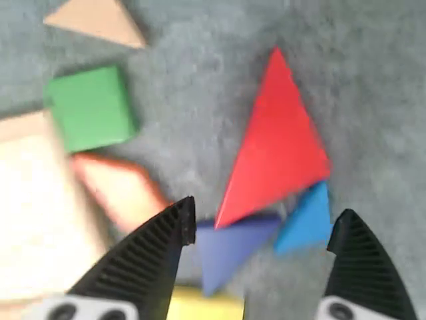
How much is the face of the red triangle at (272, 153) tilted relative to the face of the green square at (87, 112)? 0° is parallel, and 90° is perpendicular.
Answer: 3 degrees
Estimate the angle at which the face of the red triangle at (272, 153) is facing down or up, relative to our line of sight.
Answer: 21 degrees down
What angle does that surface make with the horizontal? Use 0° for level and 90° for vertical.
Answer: 1 degree
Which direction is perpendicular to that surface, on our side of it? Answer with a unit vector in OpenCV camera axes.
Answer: (-0.04, 0.37, -0.93)
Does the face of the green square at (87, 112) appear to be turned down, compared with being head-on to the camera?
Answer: yes
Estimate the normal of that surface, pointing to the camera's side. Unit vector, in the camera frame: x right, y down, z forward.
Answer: (0.00, 0.34, -0.94)
